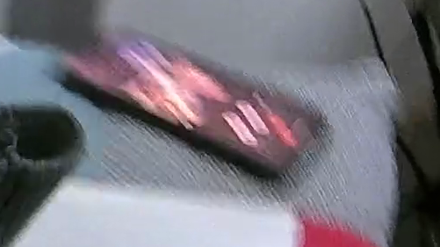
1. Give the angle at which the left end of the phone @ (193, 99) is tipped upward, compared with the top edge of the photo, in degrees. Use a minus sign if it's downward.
23
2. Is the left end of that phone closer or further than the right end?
Further
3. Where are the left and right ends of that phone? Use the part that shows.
(67, 47) and (316, 153)
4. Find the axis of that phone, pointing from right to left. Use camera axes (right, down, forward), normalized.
(-0.89, -0.38, 0.27)
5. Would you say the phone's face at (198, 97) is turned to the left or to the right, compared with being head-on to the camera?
Right
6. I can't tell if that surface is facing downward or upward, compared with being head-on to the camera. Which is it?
Up
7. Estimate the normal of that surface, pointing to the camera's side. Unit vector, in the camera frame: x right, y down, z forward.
(0.18, -0.82, -0.55)
